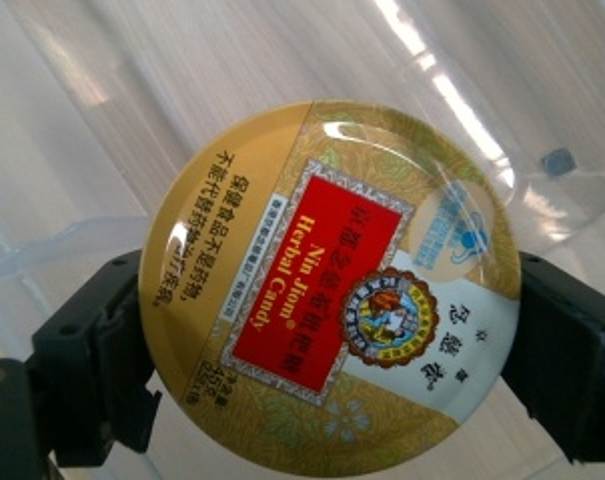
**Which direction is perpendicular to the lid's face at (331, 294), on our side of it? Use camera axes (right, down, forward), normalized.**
[0.03, 0.08, -1.00]

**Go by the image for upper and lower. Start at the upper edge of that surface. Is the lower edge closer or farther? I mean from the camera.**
farther

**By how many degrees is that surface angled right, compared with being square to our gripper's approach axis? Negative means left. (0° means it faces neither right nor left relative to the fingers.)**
-2

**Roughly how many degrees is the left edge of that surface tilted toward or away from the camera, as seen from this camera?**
5 degrees toward

